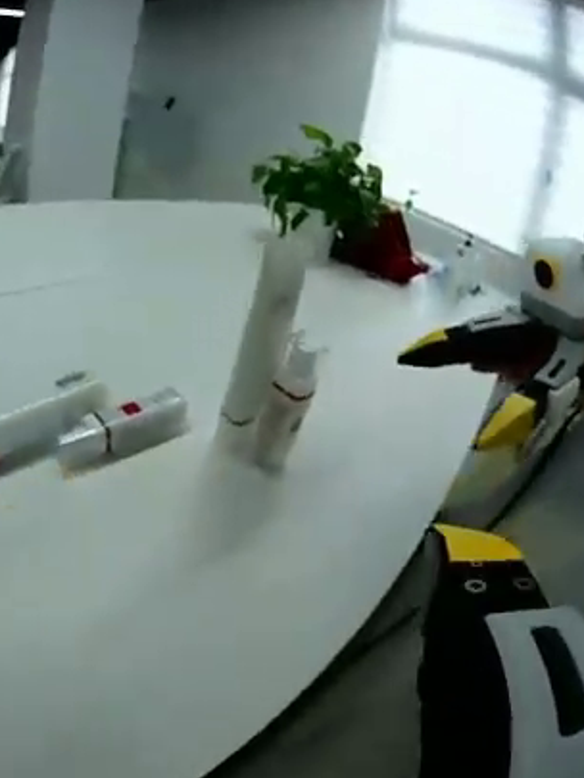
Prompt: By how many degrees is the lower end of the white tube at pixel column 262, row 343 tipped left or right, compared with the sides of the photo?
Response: 18° left

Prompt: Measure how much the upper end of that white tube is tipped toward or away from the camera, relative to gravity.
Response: 4° away from the camera

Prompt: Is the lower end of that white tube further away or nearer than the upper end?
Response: Further away

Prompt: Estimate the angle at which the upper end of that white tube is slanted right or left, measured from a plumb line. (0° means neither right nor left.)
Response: 1° right

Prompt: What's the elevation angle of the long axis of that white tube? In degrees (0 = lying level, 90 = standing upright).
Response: 86°

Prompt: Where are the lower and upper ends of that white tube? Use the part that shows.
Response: column 227, row 448 and column 294, row 238

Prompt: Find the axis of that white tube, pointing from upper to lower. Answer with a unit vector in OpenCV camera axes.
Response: (-0.33, 0.83, 0.45)

